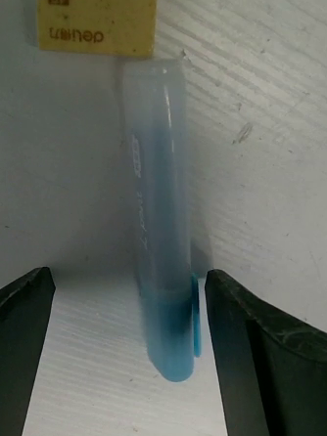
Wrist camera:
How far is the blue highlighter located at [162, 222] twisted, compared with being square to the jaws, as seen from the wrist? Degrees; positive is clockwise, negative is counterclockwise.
-6
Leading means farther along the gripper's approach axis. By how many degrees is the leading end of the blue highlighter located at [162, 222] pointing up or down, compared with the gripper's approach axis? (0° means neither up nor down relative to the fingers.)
58 degrees up
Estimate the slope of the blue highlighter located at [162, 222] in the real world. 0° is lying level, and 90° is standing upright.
7 degrees
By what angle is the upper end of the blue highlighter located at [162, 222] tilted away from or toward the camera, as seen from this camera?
20 degrees toward
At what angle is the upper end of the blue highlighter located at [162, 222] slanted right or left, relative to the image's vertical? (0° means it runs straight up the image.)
4 degrees left
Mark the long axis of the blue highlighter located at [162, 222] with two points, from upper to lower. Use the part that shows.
[150, 60] and [173, 381]
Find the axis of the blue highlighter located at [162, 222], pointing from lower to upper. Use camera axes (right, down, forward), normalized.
[-0.07, -0.96, -0.28]
